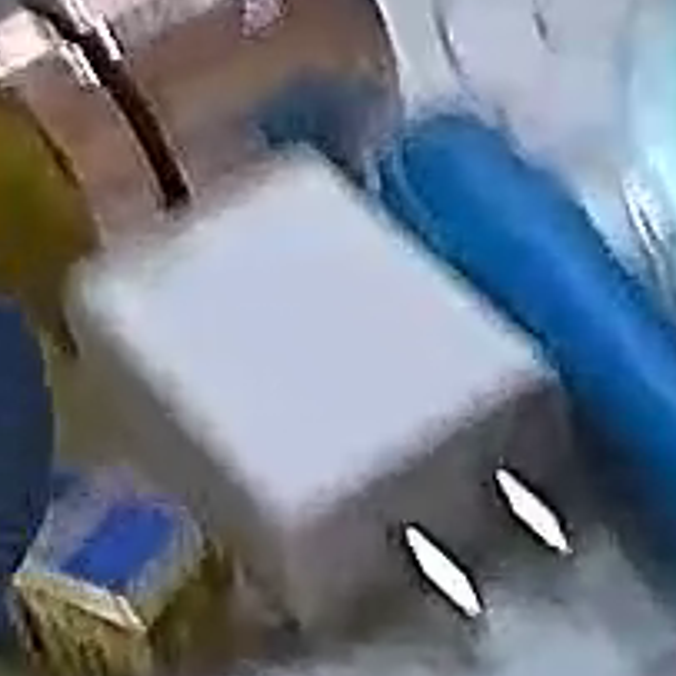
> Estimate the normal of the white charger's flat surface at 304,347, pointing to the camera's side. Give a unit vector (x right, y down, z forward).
x=-0.14, y=-0.71, z=-0.69
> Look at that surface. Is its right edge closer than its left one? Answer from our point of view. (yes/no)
Yes.
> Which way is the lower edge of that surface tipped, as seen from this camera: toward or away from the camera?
Toward the camera.
